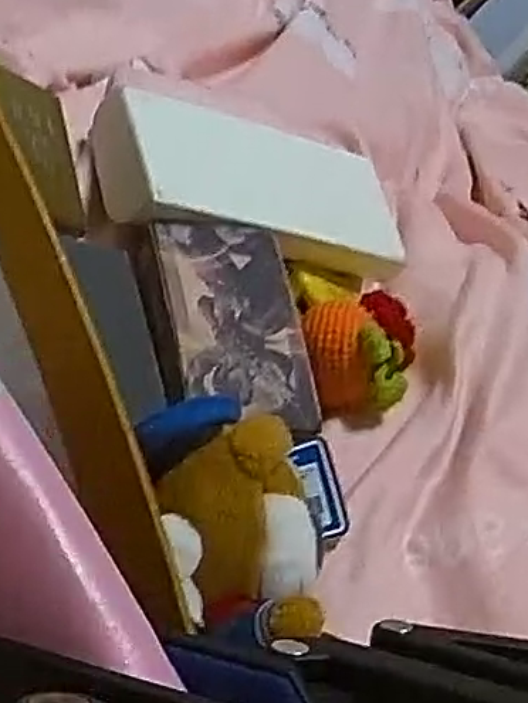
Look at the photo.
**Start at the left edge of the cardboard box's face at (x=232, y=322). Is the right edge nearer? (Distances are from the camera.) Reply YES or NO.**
NO

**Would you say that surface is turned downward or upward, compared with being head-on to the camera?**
upward

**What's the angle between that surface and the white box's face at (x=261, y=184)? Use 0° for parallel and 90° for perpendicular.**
13°

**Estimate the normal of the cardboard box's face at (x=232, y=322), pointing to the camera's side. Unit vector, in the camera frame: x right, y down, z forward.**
x=0.45, y=-0.48, z=-0.76

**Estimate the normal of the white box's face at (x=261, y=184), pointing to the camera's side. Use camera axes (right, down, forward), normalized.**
x=0.63, y=-0.43, z=-0.64

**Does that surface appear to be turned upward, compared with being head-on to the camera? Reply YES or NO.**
YES

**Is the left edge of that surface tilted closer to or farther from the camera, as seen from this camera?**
closer to the camera

